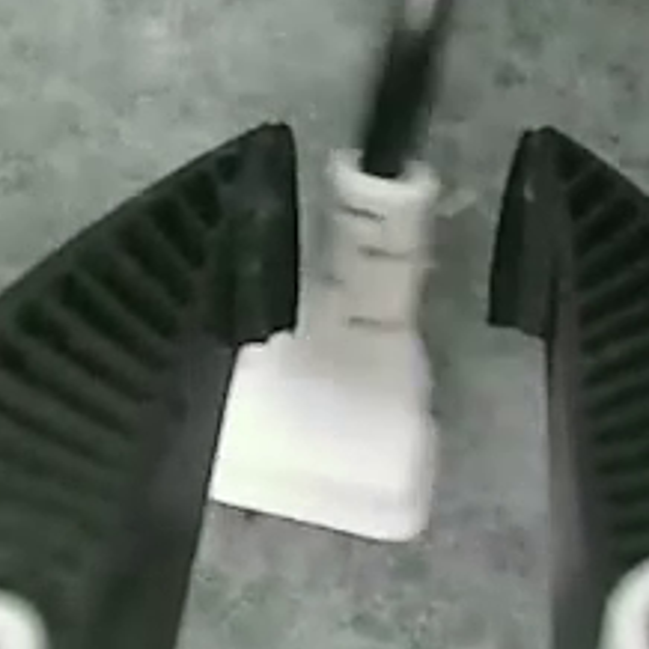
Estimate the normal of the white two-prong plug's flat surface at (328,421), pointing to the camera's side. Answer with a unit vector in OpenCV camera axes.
(-0.17, 0.54, -0.83)
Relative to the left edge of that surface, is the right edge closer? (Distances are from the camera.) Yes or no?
yes
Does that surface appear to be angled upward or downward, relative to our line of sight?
down
